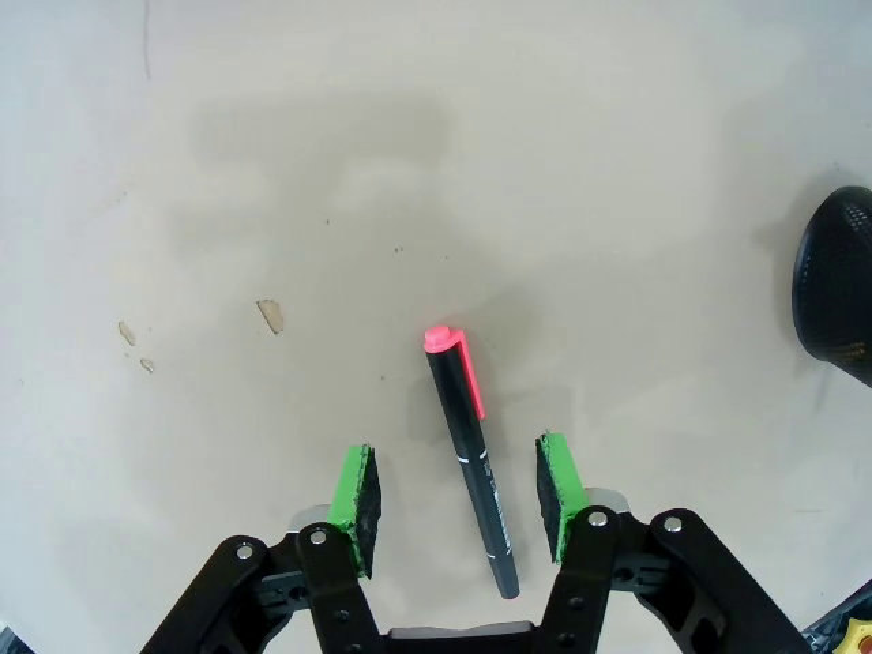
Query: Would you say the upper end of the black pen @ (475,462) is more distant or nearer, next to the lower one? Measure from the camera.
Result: Nearer.
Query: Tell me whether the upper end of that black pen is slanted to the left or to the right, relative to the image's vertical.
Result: To the left.
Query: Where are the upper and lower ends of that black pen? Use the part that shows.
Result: (439,325) and (510,598)
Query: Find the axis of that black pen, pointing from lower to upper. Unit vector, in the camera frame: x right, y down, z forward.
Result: x=-0.24, y=-0.91, z=-0.33
